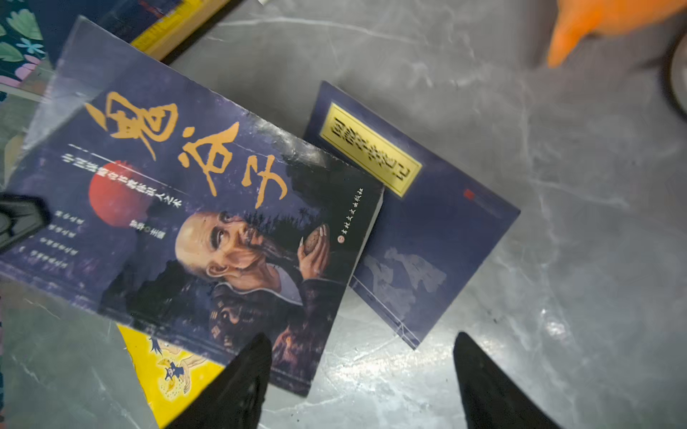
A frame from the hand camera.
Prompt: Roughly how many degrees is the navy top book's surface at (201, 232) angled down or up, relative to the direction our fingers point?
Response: 28 deg up

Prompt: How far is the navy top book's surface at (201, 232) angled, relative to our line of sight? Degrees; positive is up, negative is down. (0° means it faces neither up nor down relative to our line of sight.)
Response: -4

